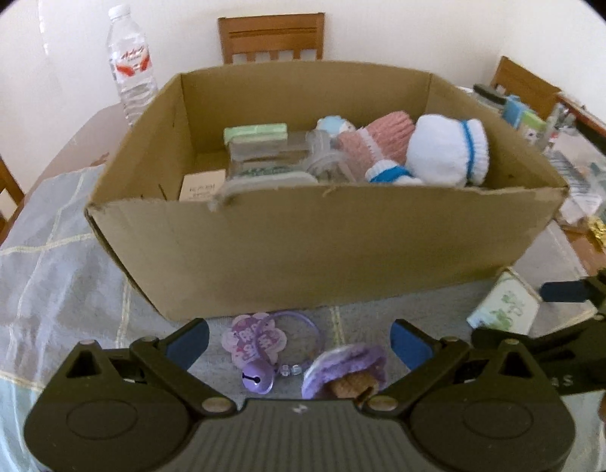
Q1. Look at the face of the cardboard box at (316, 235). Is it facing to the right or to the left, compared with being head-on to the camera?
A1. To the right

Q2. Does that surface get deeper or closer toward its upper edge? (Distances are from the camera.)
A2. Closer

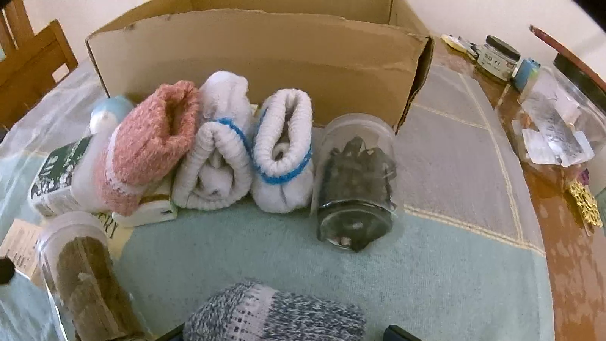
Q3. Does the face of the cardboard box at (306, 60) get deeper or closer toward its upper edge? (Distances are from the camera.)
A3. Closer

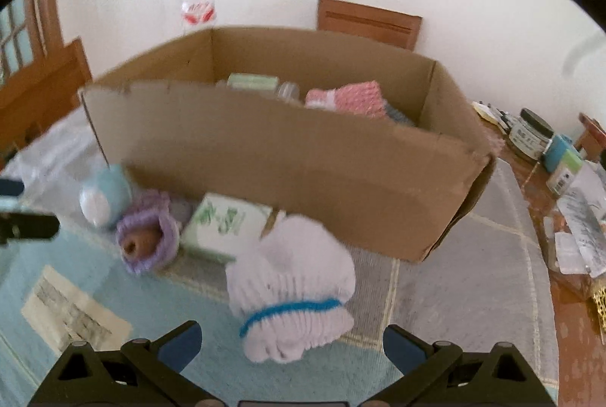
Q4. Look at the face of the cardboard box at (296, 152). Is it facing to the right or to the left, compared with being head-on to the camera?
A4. To the left

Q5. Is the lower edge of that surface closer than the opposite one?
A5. Nope

